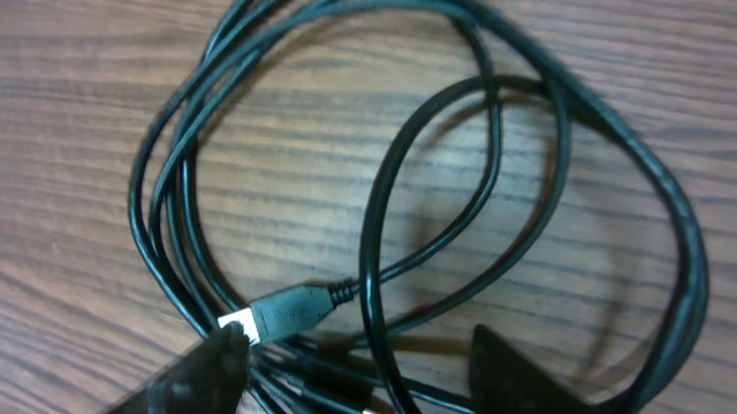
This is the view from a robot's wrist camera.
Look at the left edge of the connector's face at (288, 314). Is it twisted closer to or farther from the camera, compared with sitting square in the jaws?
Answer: Closer
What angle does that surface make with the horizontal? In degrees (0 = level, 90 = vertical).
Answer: 19 degrees
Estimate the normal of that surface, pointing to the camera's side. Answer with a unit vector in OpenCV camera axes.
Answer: (0.16, -0.04, -0.99)
